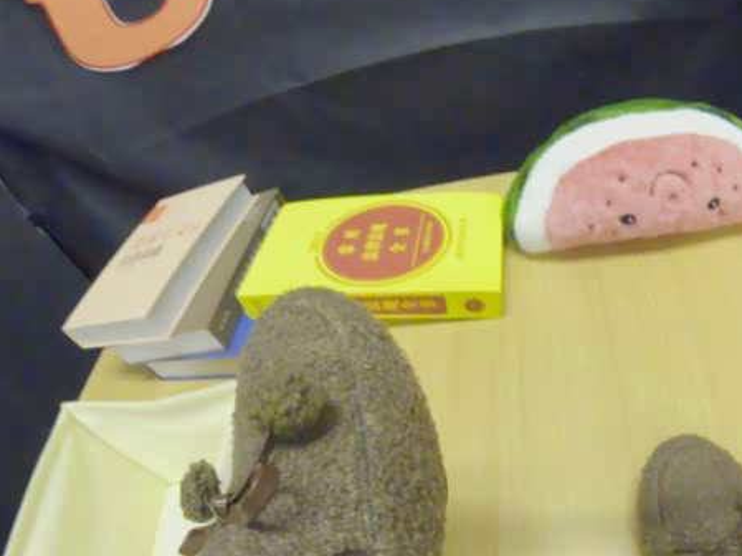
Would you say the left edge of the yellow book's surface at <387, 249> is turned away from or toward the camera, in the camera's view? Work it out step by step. Normal (right, down, forward): x=-0.19, y=-0.71, z=-0.68
Result: away
